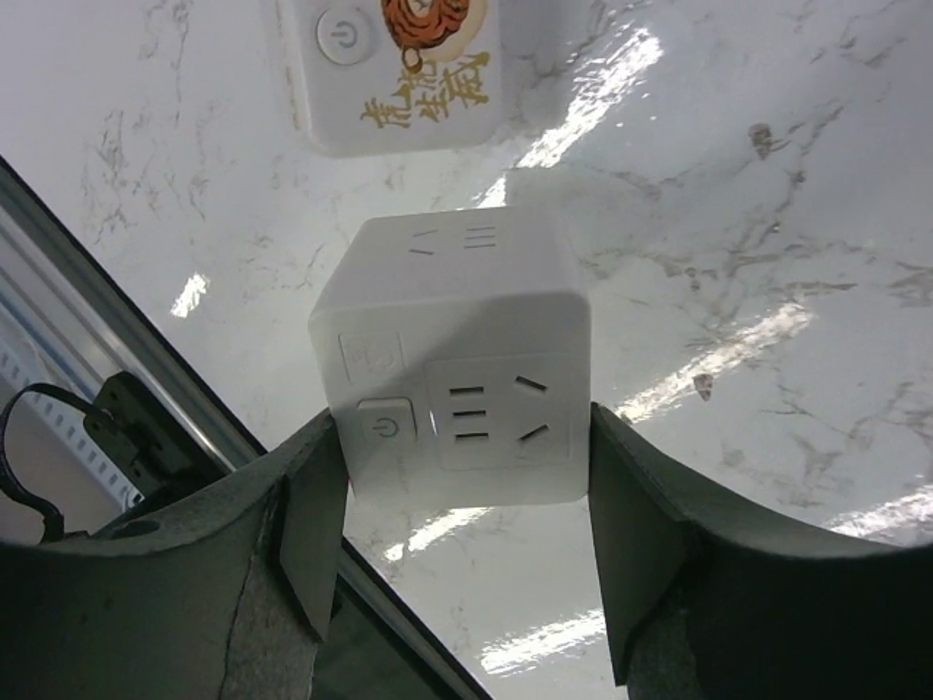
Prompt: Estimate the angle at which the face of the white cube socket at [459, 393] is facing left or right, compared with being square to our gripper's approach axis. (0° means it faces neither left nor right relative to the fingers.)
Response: 1 degree right

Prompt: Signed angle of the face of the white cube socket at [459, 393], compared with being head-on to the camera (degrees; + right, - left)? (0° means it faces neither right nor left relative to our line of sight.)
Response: 0

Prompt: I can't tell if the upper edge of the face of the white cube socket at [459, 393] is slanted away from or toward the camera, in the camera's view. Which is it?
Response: toward

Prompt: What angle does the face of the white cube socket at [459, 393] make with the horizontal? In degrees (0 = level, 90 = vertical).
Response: 24 degrees

